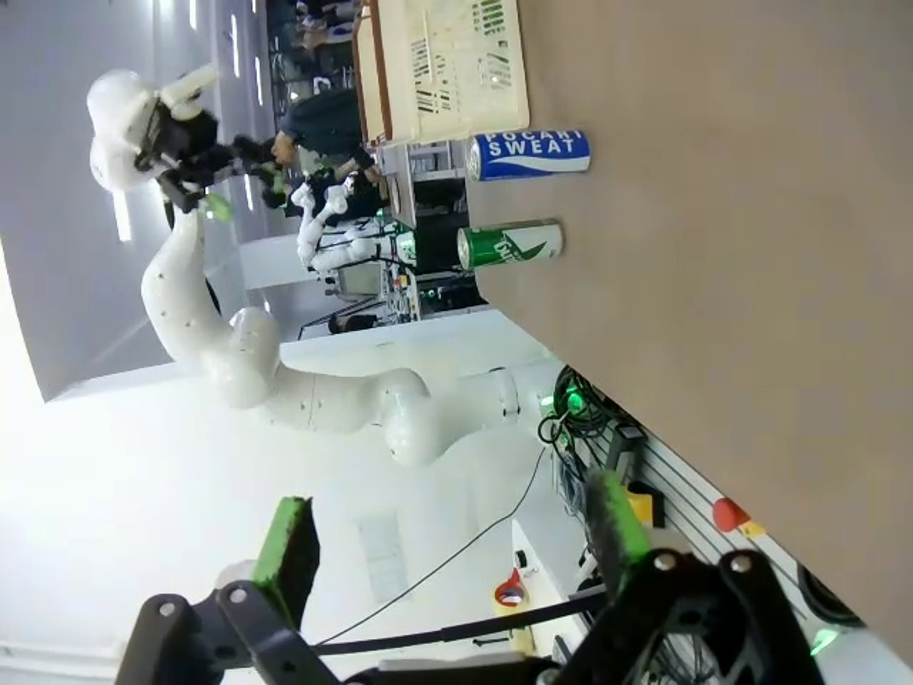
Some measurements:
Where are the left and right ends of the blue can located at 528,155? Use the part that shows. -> 467,162 and 590,149
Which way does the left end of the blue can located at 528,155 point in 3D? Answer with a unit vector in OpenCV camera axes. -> (-0.97, 0.19, -0.12)
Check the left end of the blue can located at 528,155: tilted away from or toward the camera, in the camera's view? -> toward
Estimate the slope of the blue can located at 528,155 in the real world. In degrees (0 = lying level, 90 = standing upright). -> 86°
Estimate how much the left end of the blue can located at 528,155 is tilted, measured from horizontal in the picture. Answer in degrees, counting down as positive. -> 6
